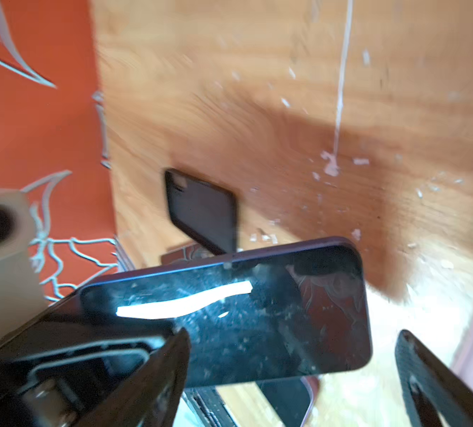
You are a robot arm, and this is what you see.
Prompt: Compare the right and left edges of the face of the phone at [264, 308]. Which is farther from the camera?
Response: Left.

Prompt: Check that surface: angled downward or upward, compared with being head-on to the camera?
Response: Down.

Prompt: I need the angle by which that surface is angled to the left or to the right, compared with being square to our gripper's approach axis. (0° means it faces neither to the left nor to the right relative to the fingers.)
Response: Left by 6°.

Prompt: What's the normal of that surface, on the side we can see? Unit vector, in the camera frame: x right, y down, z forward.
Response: x=-0.30, y=0.26, z=-0.92

